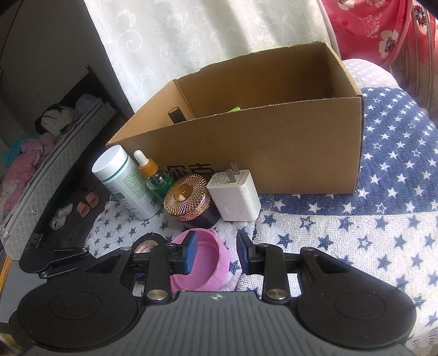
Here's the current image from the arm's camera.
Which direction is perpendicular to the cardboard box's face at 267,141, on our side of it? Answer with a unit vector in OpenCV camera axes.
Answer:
[-0.30, 0.76, -0.58]
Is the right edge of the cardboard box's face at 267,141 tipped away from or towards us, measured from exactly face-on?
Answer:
Towards us
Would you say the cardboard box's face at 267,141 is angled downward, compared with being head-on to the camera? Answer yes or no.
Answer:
Yes
